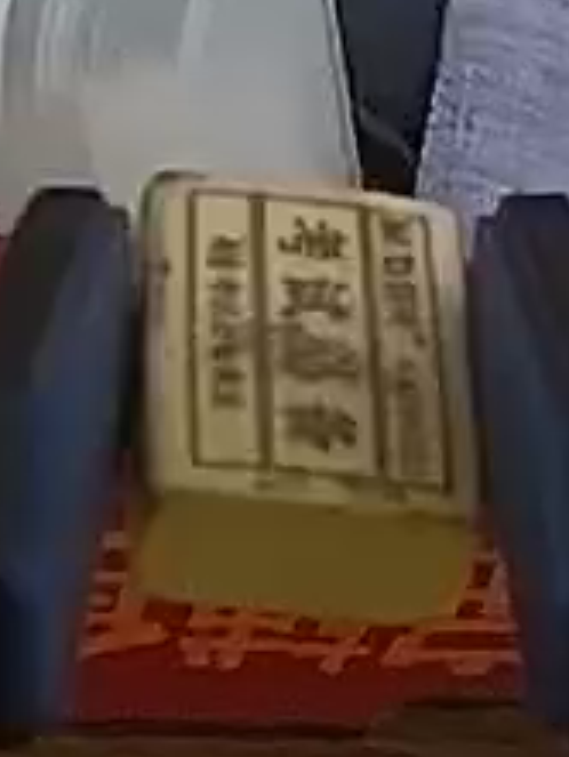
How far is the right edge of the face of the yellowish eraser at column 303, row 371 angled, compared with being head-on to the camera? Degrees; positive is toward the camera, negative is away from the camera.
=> -8
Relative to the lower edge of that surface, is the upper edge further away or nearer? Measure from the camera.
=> Further away.
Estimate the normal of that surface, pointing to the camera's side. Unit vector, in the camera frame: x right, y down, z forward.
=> x=0.10, y=-0.60, z=-0.79
